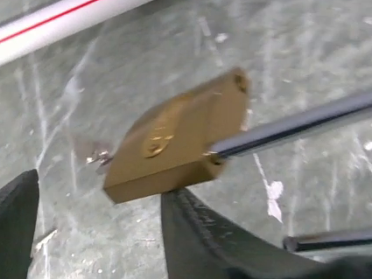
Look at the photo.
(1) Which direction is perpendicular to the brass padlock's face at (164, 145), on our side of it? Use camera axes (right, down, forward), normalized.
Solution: [-0.52, -0.67, -0.53]
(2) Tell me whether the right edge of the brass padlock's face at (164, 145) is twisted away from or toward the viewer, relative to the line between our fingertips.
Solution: Toward the viewer
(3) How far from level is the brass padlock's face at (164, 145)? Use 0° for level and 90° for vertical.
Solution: 67 degrees
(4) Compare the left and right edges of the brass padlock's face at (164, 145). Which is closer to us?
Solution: The right edge
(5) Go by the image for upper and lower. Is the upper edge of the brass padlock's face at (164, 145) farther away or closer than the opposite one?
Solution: Farther away
